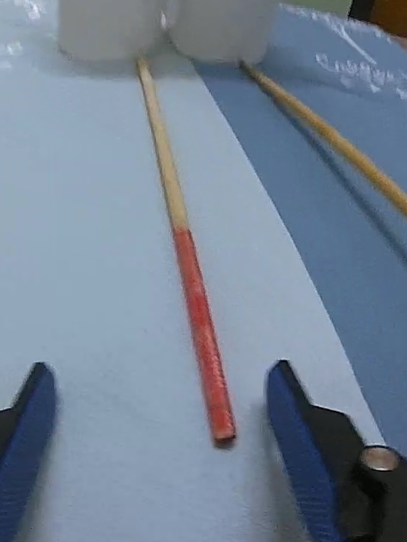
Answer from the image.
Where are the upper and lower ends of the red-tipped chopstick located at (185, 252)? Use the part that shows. (141, 58) and (227, 447)
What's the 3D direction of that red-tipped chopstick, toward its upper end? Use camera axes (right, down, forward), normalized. x=-0.19, y=-0.77, z=0.61
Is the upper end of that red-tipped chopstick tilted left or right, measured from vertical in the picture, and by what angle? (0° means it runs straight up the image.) Left by 12 degrees
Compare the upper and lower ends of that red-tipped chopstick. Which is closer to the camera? The lower end
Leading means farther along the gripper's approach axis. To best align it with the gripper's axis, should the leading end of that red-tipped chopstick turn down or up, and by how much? Turn it down by 33 degrees
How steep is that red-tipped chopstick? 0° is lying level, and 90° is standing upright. 1 degree
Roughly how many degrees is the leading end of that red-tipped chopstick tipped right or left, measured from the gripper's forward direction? Left by 9 degrees
